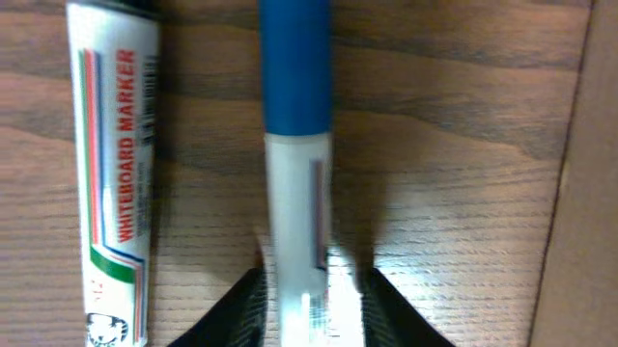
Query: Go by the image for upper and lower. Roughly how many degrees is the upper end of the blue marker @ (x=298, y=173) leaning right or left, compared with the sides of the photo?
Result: 1° left
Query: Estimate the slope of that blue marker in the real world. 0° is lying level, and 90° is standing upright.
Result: 1°
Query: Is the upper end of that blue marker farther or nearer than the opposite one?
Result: nearer
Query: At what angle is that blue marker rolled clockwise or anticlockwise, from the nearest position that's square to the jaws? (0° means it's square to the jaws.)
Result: 1° anticlockwise
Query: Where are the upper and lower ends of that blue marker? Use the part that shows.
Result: (x=296, y=0) and (x=301, y=346)
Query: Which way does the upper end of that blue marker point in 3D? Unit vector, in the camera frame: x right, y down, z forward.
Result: [-0.01, -0.95, -0.30]
